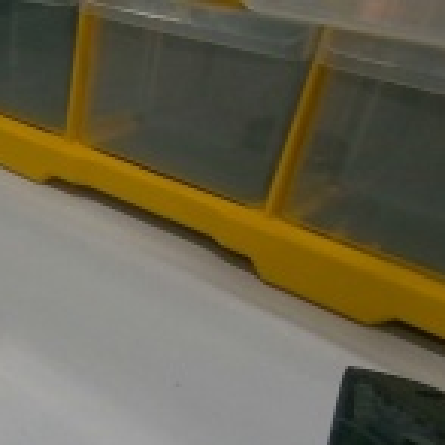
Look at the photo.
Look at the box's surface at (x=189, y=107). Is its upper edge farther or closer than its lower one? Closer
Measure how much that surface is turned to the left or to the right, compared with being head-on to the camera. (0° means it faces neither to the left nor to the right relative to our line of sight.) 33° left
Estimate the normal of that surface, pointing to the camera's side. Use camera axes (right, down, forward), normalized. (-0.51, 0.28, -0.81)
